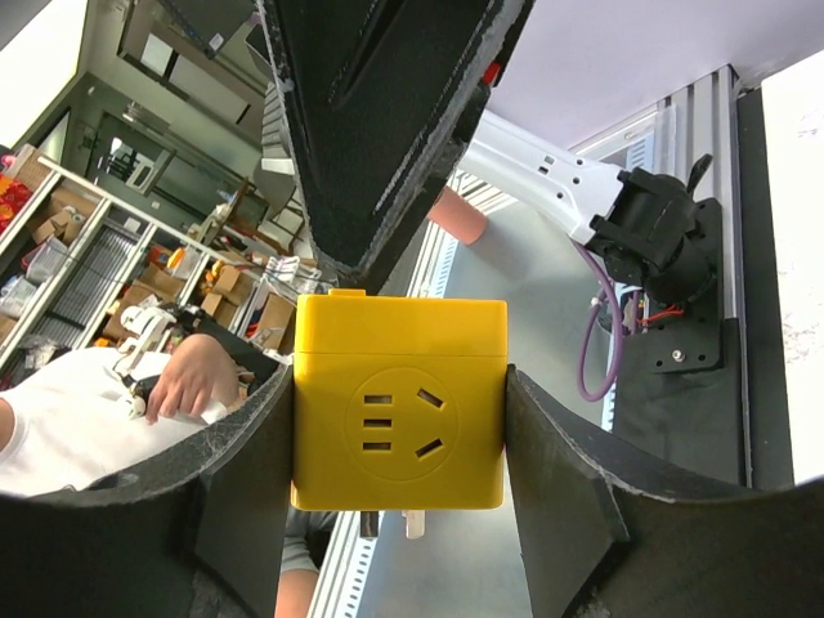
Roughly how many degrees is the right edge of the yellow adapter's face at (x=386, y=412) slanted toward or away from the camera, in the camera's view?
away by 1°

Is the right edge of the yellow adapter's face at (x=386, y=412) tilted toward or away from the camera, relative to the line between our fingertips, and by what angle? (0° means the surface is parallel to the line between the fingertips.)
away by 4°

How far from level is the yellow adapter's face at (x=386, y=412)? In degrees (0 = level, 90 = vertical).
63°

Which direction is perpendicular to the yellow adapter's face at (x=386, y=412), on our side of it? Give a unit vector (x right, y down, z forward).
(0.07, -0.08, -0.99)

